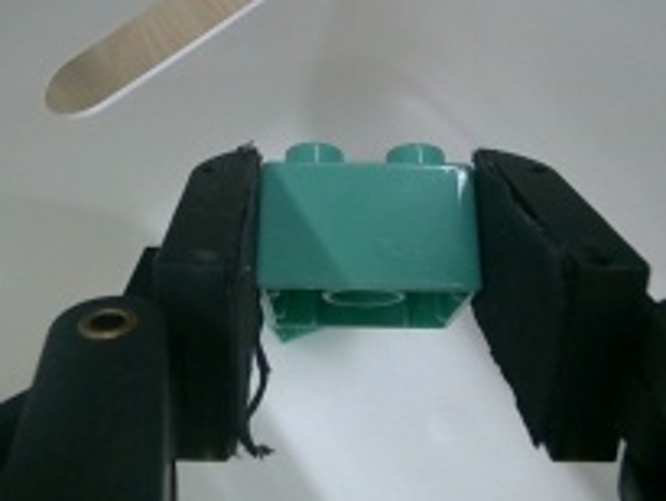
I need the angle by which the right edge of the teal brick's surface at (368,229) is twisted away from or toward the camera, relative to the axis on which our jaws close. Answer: 0°
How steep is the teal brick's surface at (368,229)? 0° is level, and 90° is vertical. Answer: 6°
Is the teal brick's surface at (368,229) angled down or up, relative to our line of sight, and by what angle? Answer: 14° up
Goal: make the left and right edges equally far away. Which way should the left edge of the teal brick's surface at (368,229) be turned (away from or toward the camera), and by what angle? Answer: Turn it 5° away from the camera
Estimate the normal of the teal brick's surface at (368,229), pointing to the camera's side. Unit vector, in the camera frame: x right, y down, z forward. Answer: x=0.04, y=-0.21, z=-0.98
